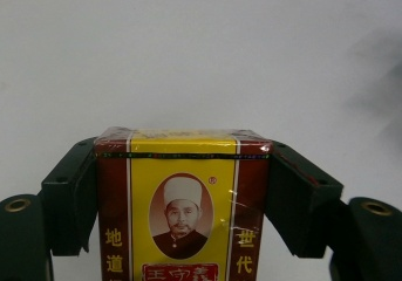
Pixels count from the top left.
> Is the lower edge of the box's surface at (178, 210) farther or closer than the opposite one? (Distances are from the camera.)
farther
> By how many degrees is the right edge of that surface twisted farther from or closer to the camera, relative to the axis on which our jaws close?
0 deg
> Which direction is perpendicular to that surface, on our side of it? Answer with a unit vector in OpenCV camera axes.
x=0.18, y=0.25, z=-0.95
